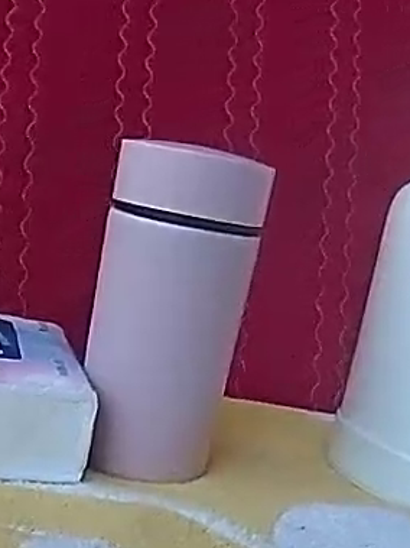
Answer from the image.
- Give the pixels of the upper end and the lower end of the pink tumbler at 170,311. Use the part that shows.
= 189,144 and 150,481
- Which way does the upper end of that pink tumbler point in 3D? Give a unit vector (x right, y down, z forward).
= (0.13, -0.98, -0.15)
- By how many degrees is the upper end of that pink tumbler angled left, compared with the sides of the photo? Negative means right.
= -6
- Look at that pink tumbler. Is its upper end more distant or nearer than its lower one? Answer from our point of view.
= nearer
